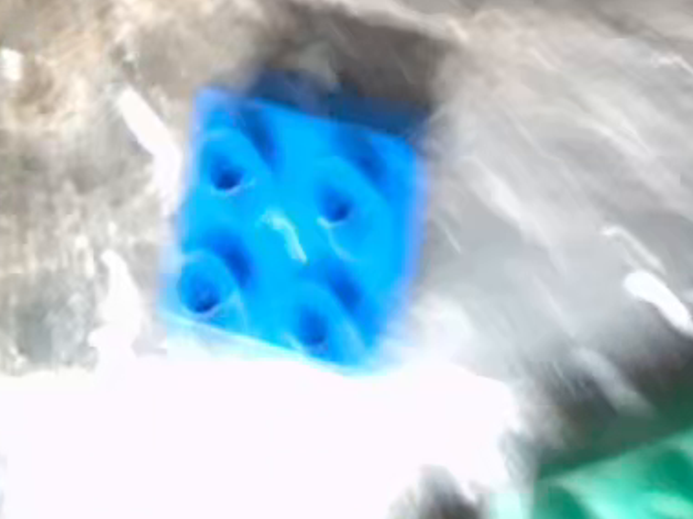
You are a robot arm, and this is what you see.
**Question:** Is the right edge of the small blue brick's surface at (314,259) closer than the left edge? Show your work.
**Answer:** Normal (right, down, forward): [-0.20, 0.25, -0.95]
Result: Yes

